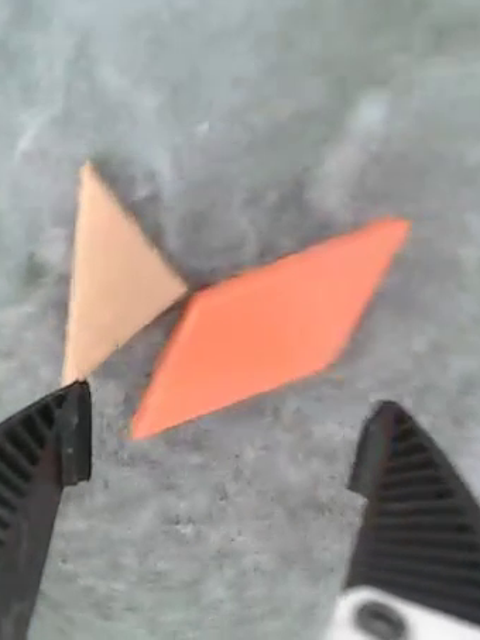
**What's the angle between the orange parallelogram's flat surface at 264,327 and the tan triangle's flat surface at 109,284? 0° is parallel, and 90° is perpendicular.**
7 deg

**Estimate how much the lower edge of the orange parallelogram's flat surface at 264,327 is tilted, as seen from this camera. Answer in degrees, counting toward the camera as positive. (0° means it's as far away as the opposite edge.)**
-21

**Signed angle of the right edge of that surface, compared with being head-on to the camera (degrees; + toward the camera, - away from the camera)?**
-18

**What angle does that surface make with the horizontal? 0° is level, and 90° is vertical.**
6 deg

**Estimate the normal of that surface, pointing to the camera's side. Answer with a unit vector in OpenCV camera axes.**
[0.26, 0.33, -0.91]

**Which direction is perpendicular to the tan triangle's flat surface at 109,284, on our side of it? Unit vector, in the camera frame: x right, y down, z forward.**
[0.16, 0.26, -0.95]

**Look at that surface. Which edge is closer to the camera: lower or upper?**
the upper edge

